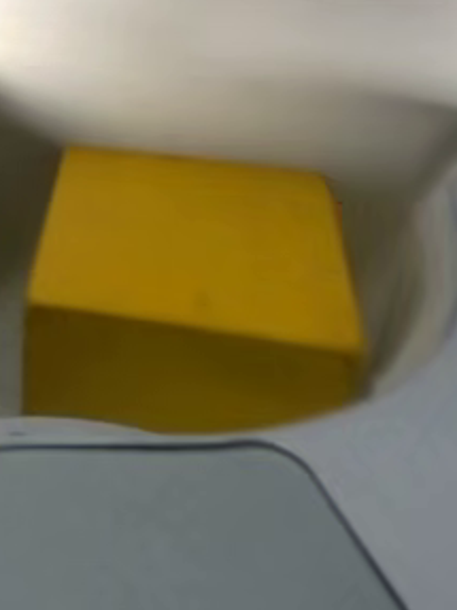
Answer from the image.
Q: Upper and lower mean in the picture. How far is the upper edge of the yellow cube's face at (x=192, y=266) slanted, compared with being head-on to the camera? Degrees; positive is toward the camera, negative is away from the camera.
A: -49
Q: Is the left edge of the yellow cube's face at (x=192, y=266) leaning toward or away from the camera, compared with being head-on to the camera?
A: toward
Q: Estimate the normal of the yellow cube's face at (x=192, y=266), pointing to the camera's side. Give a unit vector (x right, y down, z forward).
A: [0.17, -0.72, -0.67]
